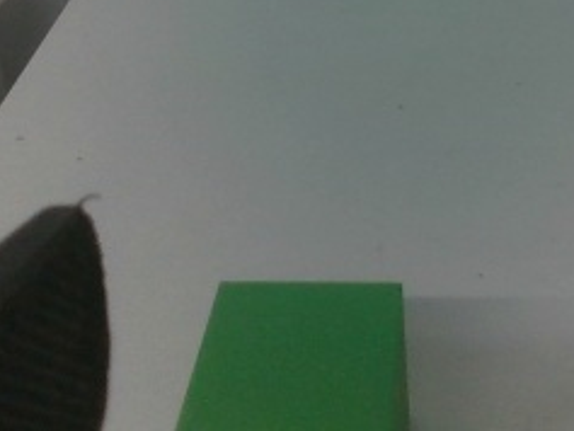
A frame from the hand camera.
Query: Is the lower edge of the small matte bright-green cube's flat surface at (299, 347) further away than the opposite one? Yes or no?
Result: No.
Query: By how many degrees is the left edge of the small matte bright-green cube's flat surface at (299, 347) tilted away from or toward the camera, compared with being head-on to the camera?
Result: 8° away.
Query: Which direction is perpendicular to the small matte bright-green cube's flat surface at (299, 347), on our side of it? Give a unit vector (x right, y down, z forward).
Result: x=-0.10, y=-0.75, z=-0.65
